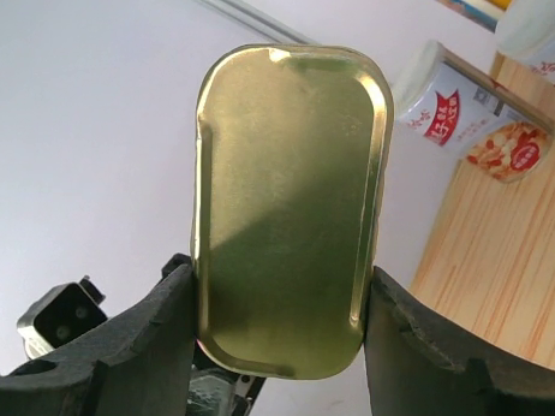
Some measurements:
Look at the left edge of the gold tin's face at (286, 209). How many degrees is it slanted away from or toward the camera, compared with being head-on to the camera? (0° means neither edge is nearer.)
away by 4 degrees
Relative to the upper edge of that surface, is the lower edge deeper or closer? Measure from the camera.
deeper
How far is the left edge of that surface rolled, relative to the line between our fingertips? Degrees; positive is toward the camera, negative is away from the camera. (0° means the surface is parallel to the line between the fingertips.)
-5
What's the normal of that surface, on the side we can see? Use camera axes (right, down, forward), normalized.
[-0.09, 0.26, -0.96]
